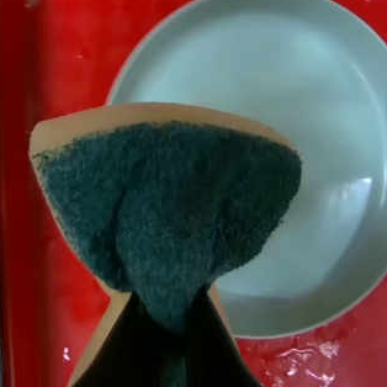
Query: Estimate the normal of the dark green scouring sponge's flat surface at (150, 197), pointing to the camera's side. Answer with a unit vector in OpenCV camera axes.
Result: (0.12, 0.26, -0.96)
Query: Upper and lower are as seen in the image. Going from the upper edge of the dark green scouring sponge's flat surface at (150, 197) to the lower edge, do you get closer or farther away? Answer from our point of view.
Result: Farther away
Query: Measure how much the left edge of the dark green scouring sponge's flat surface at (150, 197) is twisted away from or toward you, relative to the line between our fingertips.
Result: 4 degrees toward
